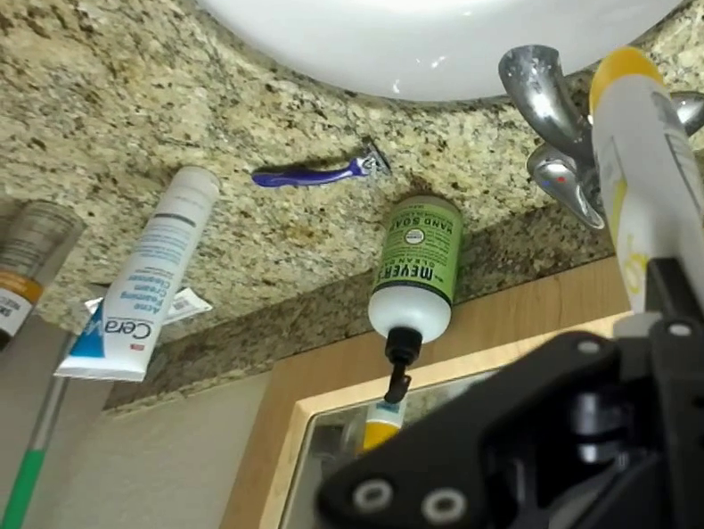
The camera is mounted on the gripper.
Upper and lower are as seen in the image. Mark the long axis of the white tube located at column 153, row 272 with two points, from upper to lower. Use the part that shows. column 205, row 169 and column 96, row 385
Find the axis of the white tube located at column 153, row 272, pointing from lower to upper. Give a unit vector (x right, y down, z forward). [0.21, -0.82, 0.53]
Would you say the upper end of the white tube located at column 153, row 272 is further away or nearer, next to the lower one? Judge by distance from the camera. Further away.
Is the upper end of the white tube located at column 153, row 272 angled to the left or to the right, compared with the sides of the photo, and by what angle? 27 deg to the right.
